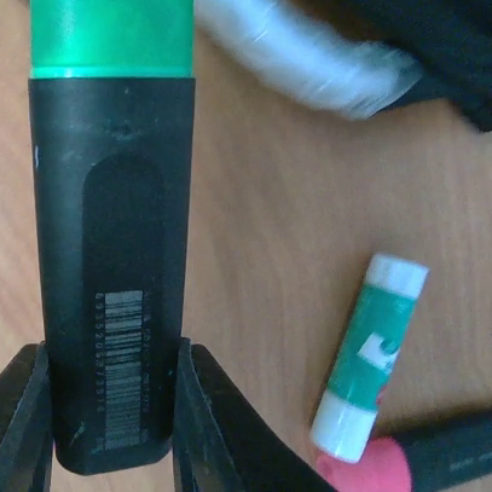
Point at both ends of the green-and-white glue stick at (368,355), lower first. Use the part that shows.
(332,455) and (402,259)
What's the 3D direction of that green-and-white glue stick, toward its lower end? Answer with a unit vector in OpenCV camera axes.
(-0.33, 0.95, 0.02)
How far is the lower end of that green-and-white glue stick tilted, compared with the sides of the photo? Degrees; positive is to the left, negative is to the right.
20
